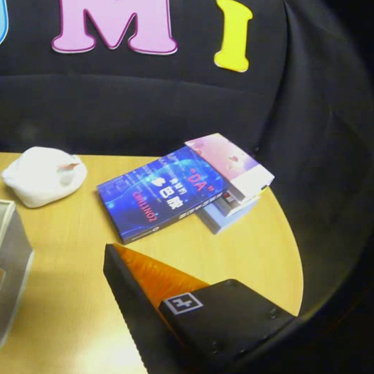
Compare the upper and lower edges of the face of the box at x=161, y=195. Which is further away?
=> the upper edge
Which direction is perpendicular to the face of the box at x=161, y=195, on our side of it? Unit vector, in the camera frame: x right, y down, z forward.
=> [0.06, -0.61, -0.79]
